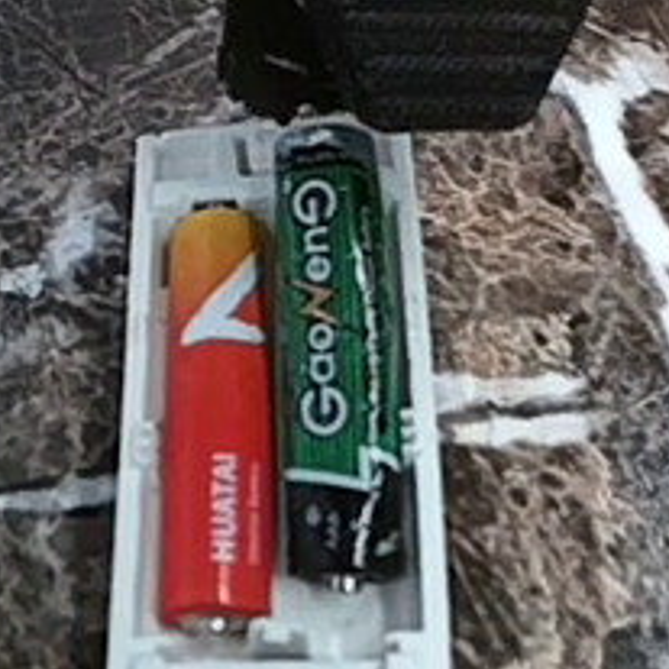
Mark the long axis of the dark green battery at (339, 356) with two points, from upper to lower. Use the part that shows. (328, 126) and (344, 586)
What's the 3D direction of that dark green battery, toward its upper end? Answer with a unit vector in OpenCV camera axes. (-0.03, -0.95, 0.30)
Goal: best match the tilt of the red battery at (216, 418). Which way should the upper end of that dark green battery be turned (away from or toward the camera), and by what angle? turn it 13 degrees away from the camera
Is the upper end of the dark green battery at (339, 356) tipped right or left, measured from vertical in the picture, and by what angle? 2 degrees left
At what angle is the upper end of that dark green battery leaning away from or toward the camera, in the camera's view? 17 degrees away
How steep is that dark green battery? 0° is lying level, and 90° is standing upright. 15 degrees
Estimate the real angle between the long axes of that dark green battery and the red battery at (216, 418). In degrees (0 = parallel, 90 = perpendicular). 13 degrees
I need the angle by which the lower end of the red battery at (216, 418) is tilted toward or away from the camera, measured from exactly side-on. 27 degrees toward
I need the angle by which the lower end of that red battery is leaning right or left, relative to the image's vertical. 1 degree right
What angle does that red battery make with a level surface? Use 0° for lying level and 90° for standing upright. 2 degrees
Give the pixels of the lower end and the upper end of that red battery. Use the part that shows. (219, 631) and (211, 205)
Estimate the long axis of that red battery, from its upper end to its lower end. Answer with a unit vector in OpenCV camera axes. (0.06, 0.86, -0.50)
